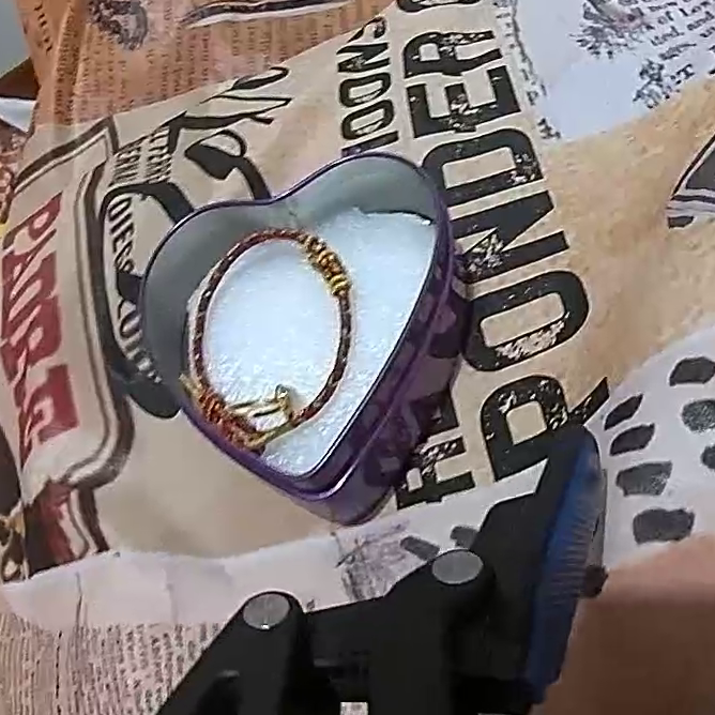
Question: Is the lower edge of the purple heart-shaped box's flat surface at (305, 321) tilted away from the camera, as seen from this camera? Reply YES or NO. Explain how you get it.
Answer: Normal (right, down, forward): (-0.32, -0.42, -0.85)
Result: NO

